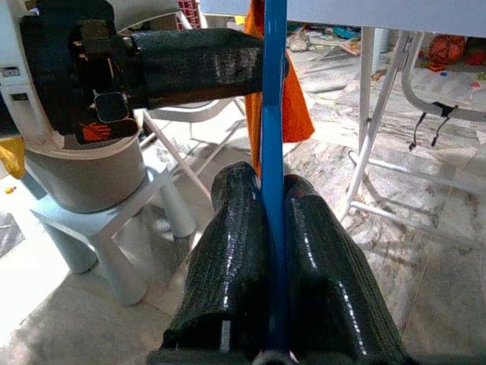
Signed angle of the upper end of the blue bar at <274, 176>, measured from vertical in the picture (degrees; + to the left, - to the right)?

1

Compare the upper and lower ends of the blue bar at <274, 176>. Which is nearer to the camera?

the lower end

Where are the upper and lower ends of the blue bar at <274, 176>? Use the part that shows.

<270, 0> and <278, 352>

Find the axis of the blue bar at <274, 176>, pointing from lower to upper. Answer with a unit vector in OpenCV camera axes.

(0.03, -0.89, 0.45)

